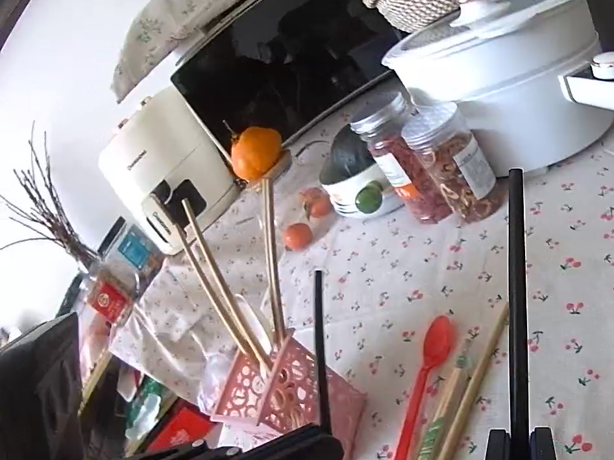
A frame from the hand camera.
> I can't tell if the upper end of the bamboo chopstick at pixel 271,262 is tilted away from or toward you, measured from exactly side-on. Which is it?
toward
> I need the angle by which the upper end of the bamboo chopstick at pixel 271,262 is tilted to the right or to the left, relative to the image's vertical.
left by 5 degrees
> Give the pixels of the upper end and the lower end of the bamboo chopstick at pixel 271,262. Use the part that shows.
267,177 and 283,347
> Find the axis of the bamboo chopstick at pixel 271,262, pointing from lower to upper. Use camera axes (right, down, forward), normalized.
(-0.07, -0.98, -0.19)
